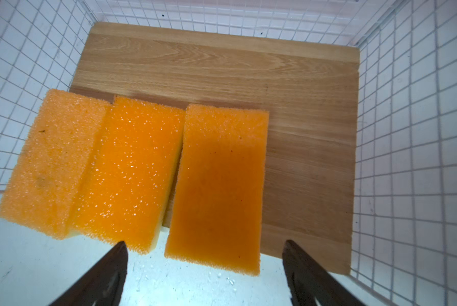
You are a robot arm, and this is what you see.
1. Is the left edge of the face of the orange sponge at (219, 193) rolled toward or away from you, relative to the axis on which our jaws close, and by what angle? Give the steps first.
Normal (right, down, forward): [0.05, -0.18, -0.98]
Line between the fingertips: [0.99, 0.00, 0.16]
Result: away by 6°
